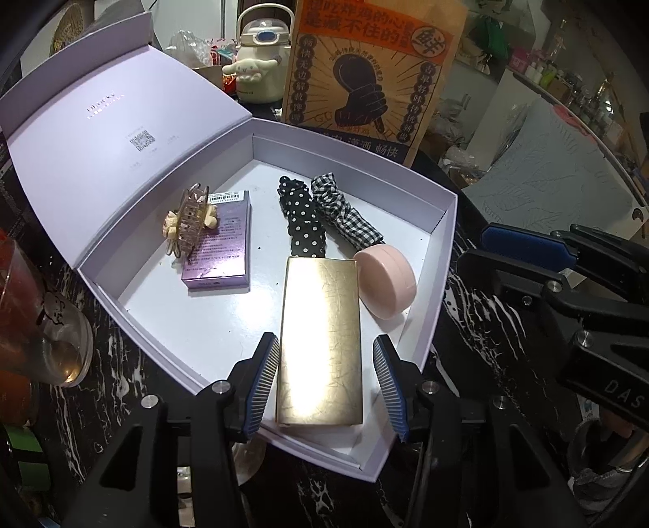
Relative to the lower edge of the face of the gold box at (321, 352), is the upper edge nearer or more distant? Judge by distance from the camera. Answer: More distant
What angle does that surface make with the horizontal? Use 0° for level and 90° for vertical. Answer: 3°
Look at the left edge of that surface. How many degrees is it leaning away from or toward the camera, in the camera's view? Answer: Toward by 5°
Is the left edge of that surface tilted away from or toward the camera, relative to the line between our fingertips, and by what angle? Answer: Toward by 4°
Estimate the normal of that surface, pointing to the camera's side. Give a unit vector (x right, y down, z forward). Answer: (0.09, -0.55, -0.83)
